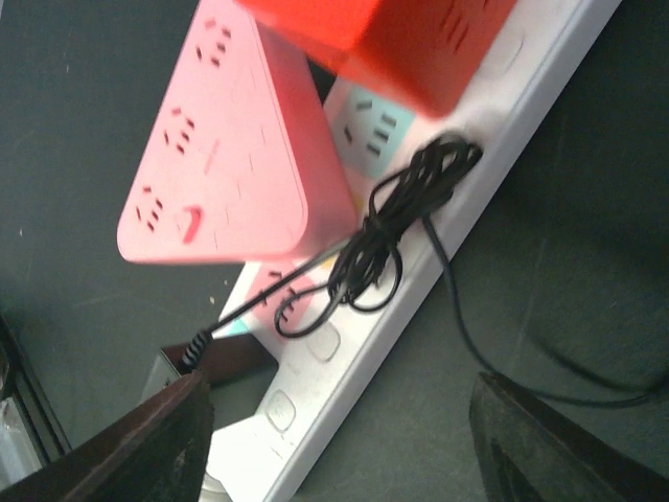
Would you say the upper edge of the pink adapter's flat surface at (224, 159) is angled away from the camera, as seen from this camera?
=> yes
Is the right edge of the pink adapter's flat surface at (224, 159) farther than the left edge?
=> no
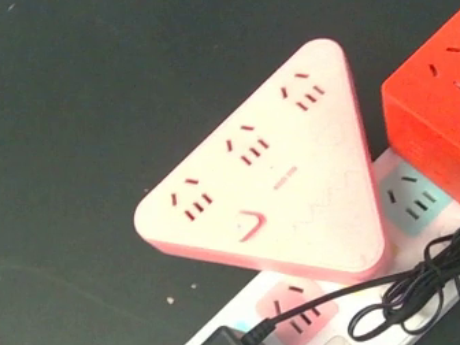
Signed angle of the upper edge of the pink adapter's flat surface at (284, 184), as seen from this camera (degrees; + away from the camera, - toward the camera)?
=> 23
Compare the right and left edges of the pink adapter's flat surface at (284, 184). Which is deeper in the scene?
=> left
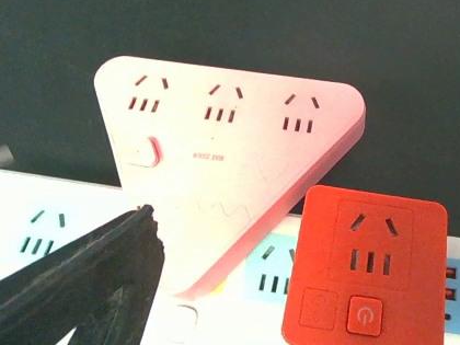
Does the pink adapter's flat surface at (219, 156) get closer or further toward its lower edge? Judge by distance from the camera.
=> closer
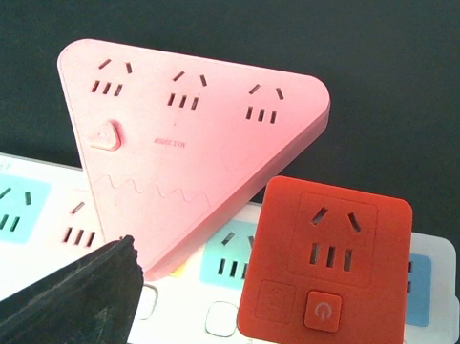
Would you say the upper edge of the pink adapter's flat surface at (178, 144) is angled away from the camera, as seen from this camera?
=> yes
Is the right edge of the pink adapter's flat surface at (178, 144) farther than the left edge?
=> no
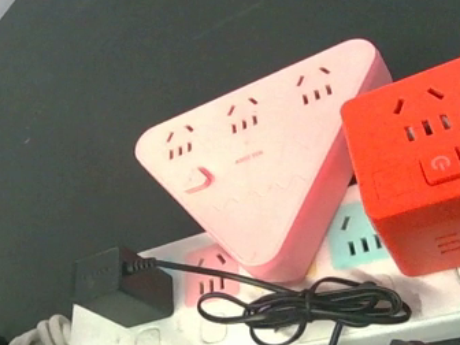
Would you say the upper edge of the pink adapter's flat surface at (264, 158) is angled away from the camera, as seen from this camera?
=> yes
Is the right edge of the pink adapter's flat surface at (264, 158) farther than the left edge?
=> no
